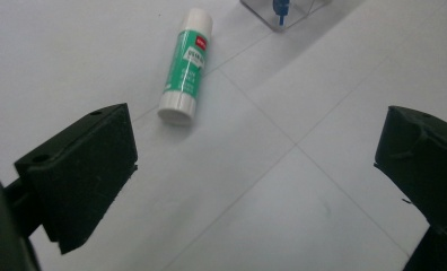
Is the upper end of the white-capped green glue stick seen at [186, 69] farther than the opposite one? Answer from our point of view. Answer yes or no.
yes

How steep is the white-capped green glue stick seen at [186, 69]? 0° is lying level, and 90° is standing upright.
2°

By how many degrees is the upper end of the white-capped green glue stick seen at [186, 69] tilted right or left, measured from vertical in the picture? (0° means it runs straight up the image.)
13° right

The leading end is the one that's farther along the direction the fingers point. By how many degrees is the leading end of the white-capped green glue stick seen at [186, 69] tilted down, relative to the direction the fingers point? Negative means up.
-50

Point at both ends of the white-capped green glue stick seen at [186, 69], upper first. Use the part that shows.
[200, 9] and [174, 124]

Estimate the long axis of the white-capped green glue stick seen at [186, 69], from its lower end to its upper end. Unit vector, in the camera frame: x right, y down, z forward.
(0.12, -0.92, 0.37)

